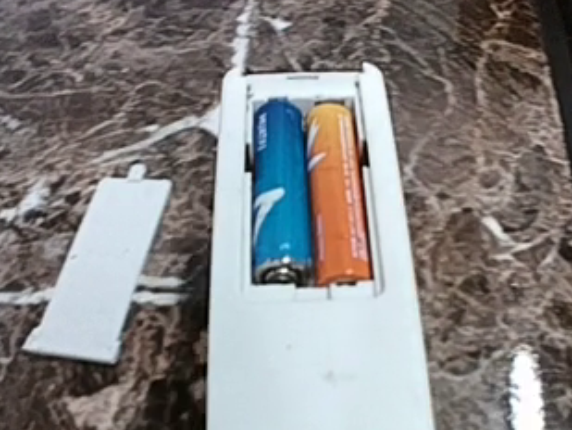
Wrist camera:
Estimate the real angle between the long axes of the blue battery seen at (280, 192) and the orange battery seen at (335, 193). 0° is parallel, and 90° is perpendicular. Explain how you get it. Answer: Ends: upper (280, 100); lower (281, 285)
Axis, lower to upper (right, down, forward): x=-0.01, y=-0.79, z=0.61
Other ends: upper (328, 104); lower (342, 283)
Other axis, lower to upper: x=-0.01, y=-0.78, z=0.62
Result: 1 deg
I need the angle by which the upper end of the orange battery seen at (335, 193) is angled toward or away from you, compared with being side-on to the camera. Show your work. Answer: Ends: upper (328, 104); lower (342, 283)
Axis, lower to upper (right, down, forward): x=-0.01, y=-0.78, z=0.62
Result: away from me by 41 deg
